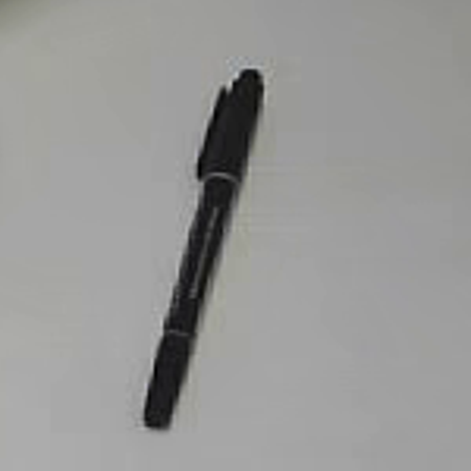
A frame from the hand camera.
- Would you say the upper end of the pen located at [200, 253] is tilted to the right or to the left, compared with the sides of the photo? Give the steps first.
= Ends: upper [248, 69]; lower [155, 429]
Result: right
